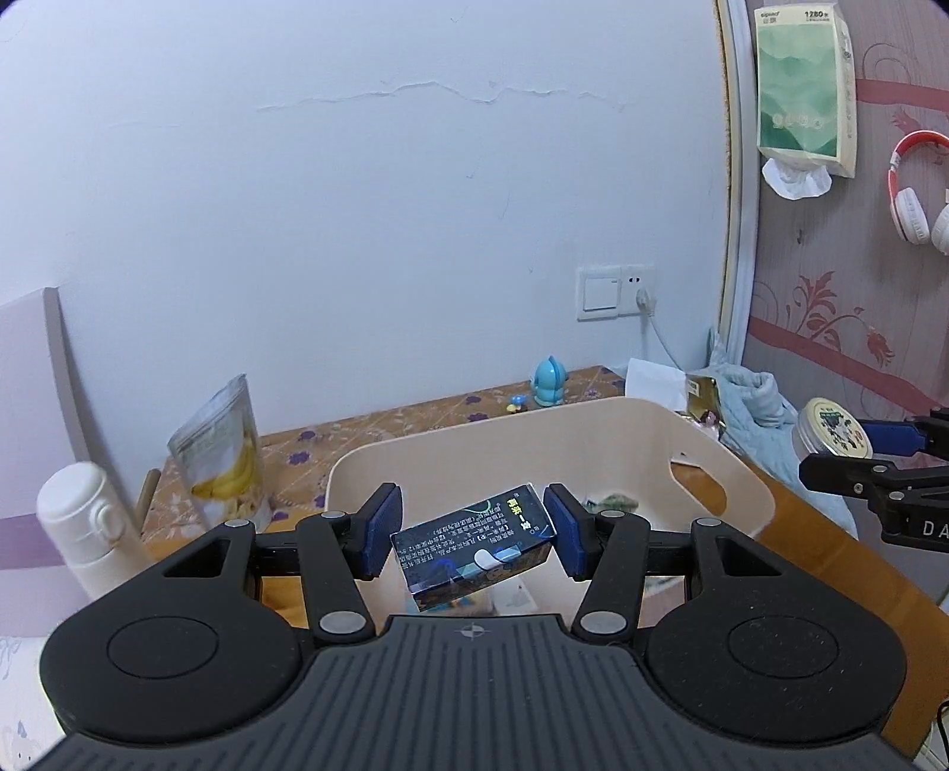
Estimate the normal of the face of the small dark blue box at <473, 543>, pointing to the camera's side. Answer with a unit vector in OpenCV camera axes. (-0.05, -0.66, -0.75)
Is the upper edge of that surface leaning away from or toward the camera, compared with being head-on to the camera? away from the camera
